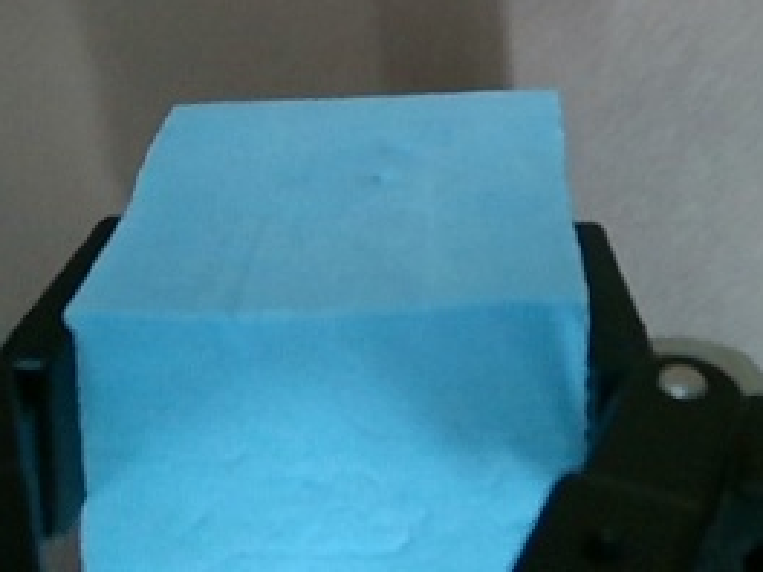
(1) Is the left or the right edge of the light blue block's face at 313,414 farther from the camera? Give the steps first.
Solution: Normal (right, down, forward): x=-0.08, y=0.43, z=-0.90
Result: The left edge
